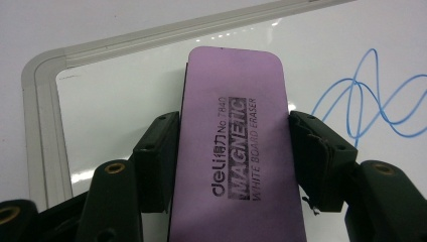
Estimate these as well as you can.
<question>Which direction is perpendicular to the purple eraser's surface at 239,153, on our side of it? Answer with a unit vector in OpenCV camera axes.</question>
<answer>x=0.06, y=-0.44, z=-0.90</answer>
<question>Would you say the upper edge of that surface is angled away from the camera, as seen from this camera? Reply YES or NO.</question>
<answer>YES</answer>
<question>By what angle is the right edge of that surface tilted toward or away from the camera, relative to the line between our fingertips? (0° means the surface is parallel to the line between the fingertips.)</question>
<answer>4 degrees away</answer>
